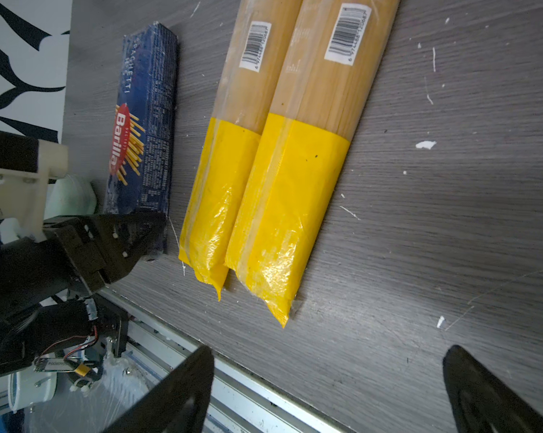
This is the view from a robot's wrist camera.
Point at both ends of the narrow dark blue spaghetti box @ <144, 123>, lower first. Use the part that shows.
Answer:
<136, 215> and <154, 20>
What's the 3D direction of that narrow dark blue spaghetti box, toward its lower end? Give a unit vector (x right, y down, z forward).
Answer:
(-0.10, 0.99, 0.03)
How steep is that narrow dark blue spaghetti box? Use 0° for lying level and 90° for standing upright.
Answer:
0 degrees.
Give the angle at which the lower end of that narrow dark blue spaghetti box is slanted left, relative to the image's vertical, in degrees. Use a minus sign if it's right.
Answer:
5
